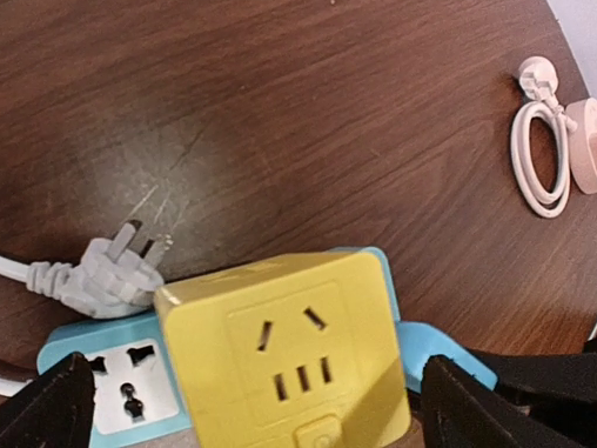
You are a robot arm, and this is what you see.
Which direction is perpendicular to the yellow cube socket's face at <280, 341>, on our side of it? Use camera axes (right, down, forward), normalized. [0.38, -0.05, -0.92]
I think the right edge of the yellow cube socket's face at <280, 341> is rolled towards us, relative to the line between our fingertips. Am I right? no
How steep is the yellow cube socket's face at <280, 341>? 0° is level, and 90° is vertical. 4°
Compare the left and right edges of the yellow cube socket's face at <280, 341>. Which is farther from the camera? the right edge
